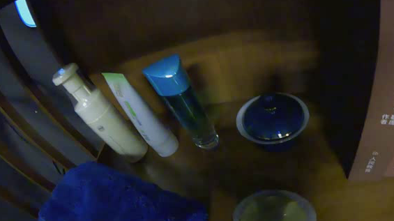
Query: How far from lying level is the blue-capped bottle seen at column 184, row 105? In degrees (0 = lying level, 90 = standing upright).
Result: 89 deg
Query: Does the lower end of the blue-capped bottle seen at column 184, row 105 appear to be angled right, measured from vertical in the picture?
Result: Yep
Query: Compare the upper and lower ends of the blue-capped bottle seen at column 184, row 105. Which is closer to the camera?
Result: Upper
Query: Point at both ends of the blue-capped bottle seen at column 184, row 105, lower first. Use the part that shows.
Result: column 212, row 148 and column 157, row 61
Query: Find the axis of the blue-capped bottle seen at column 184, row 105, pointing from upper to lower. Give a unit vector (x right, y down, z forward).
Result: [0.37, 0.70, 0.62]
